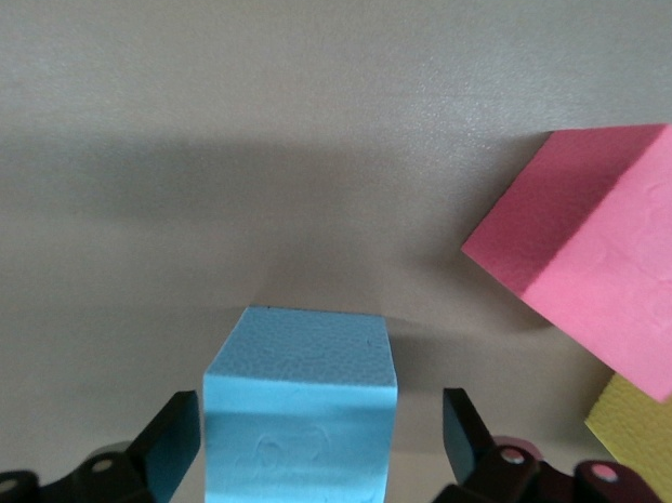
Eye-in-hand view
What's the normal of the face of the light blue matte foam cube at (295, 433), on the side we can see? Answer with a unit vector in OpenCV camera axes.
(-0.03, 0.21, -0.98)
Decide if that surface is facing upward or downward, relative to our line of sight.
downward
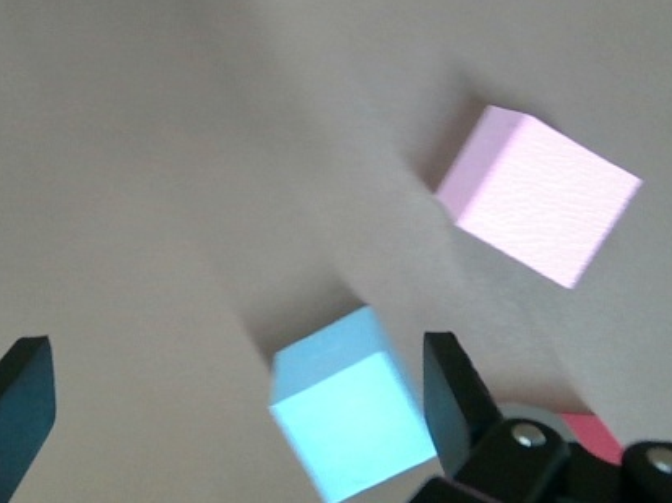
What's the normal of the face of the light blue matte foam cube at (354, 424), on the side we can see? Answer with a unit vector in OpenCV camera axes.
(0.05, 0.28, -0.96)
